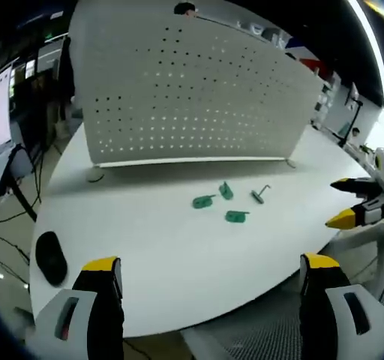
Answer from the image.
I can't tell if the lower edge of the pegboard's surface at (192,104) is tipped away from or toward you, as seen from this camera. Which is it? Away.
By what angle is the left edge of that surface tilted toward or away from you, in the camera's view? Toward by 16 degrees.
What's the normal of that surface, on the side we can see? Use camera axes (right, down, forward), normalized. x=0.28, y=0.67, z=-0.69
